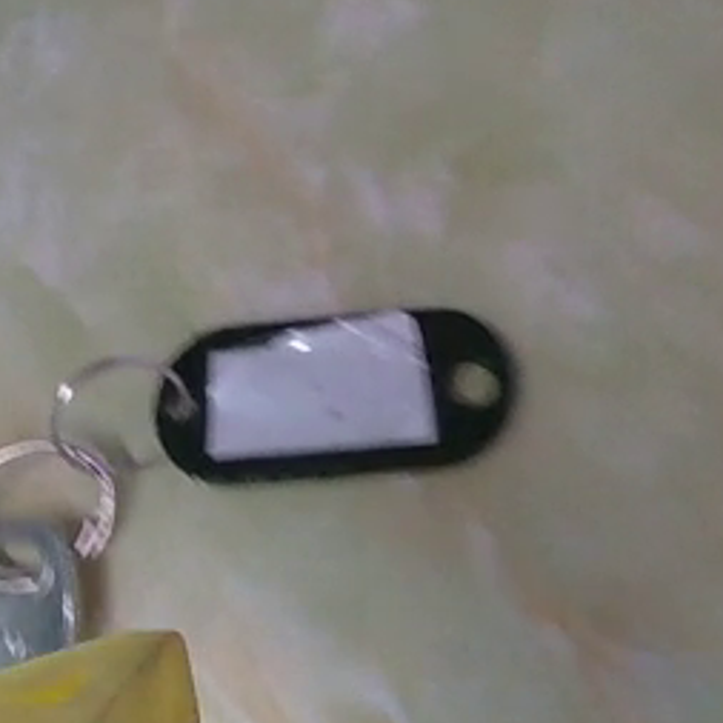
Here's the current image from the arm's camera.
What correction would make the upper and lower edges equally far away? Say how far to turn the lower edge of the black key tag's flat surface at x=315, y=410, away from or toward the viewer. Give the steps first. Normal (right, down, forward): x=-0.20, y=-0.18, z=-0.96
Result: Turn it away from the viewer by 8°
